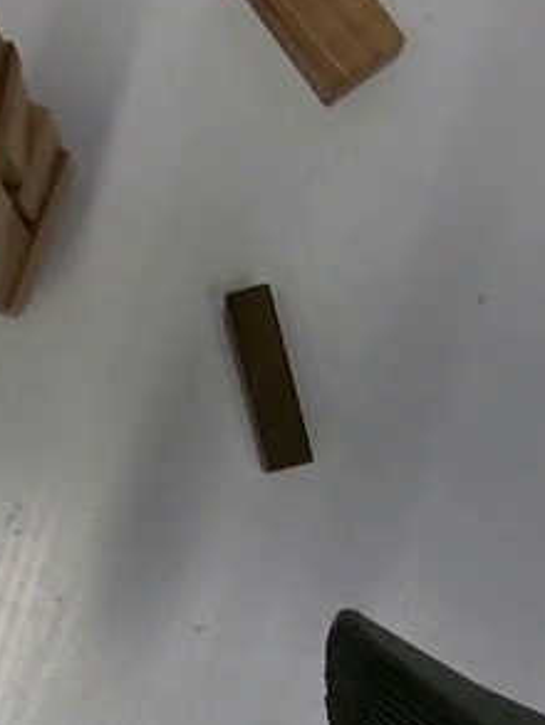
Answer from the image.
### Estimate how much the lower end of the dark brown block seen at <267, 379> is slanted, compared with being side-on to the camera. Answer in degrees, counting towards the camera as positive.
5

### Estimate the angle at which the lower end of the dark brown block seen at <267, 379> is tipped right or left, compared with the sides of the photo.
Right by 16°

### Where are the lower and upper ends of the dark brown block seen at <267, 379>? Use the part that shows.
<291, 468> and <242, 290>

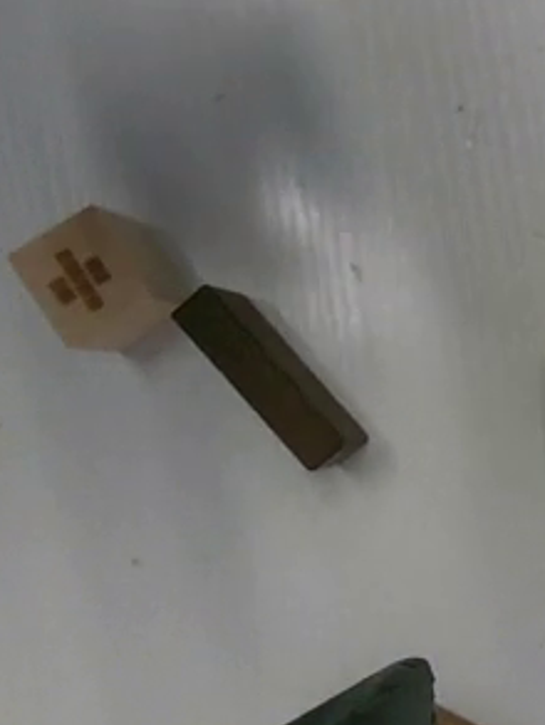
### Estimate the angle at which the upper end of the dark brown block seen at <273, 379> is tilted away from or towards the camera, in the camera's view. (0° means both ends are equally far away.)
Away from the camera by 12°

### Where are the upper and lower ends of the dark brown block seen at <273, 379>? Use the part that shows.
<199, 291> and <342, 460>

